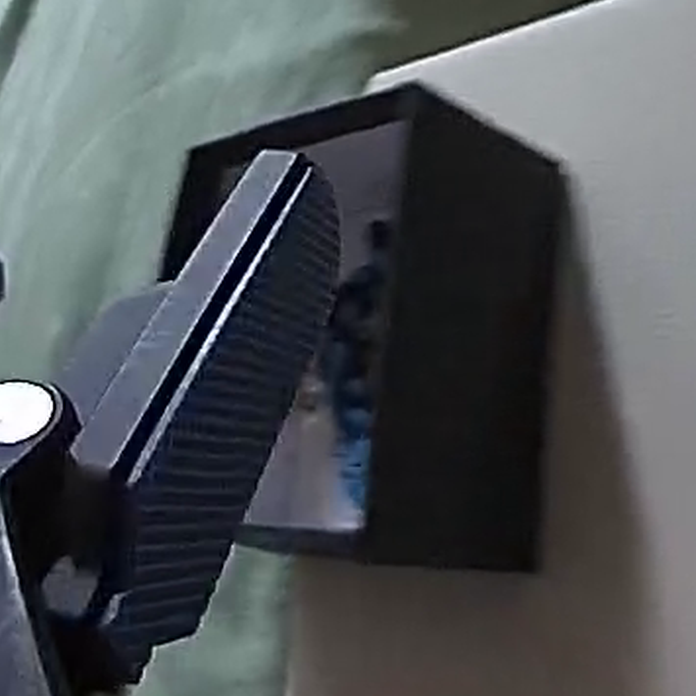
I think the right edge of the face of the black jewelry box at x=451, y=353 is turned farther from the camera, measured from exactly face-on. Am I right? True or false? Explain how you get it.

Normal (right, down, forward): (0.67, -0.08, -0.74)
Result: true

